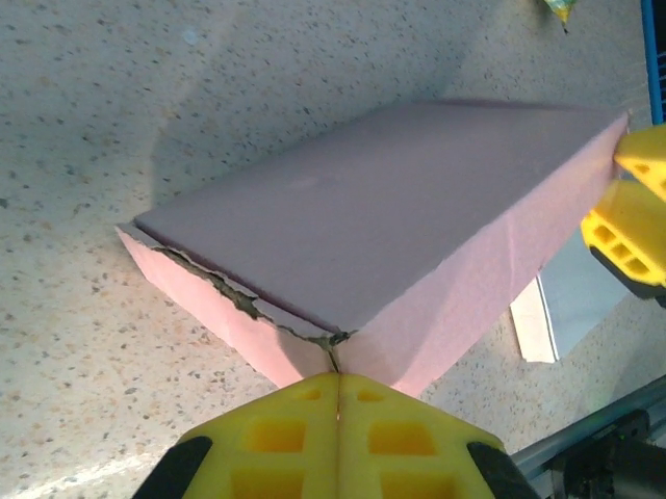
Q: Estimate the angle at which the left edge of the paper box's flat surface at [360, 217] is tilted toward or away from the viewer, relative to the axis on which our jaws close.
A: 8° away
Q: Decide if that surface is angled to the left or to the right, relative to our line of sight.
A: left
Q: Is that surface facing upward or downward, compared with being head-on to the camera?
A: up
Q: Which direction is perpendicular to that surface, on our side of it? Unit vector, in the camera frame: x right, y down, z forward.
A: x=-0.15, y=-0.85, z=-0.51
